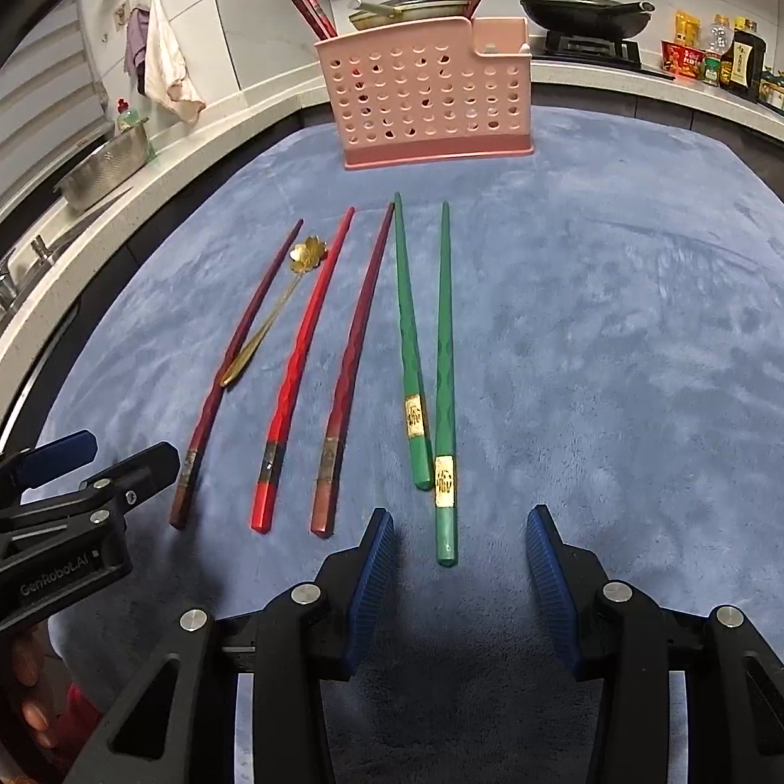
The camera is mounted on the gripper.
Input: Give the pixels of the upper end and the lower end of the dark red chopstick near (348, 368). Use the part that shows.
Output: (393, 203) and (320, 537)
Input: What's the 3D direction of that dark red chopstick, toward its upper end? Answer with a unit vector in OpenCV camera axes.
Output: [0.10, -0.80, 0.59]
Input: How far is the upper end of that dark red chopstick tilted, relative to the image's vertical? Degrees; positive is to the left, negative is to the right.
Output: -12
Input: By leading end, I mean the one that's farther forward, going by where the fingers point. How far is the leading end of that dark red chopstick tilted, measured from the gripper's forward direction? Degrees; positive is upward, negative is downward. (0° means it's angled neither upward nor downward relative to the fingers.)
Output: 43
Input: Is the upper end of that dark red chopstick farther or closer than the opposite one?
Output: Farther
